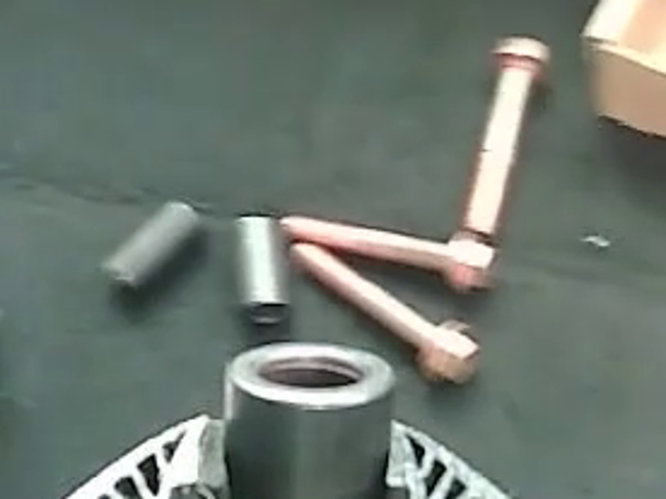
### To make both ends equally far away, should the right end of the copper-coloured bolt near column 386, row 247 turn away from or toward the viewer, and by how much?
turn it away from the viewer by 21 degrees

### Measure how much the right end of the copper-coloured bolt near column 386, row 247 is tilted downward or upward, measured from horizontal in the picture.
down by 12 degrees

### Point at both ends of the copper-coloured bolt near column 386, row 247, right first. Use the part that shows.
column 491, row 269 and column 280, row 224

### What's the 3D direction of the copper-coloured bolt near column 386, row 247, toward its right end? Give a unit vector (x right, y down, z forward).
(0.90, 0.19, -0.40)

